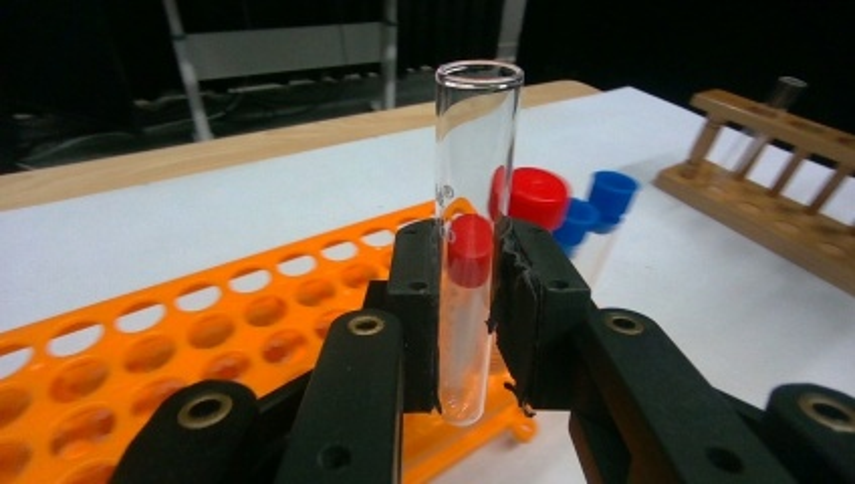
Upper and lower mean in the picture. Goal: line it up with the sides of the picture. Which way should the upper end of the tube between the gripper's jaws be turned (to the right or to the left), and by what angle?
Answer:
turn it left by 3 degrees
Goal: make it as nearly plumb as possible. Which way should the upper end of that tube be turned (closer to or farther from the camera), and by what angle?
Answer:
turn it closer to the camera by 5 degrees
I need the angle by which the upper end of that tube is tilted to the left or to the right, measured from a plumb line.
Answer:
left by 7 degrees
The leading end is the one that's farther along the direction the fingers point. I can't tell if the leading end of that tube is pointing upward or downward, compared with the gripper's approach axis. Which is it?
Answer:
down
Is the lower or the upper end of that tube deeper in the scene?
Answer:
lower
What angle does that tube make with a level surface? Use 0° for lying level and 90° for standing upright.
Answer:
82 degrees
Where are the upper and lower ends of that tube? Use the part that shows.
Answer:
x=478, y=61 and x=461, y=425
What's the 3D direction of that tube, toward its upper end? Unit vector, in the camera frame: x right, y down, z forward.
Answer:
[-0.01, -0.84, -0.55]
